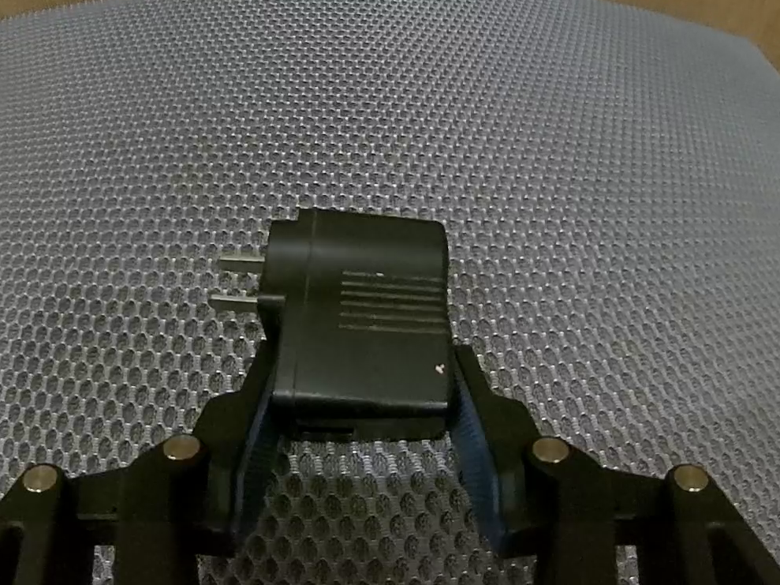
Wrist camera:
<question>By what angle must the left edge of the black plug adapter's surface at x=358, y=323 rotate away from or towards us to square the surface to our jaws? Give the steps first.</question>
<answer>Normal (right, down, forward): x=0.08, y=-0.43, z=-0.90
Line between the fingertips: x=1.00, y=0.00, z=0.04
Result: turn it 3 degrees away from us</answer>
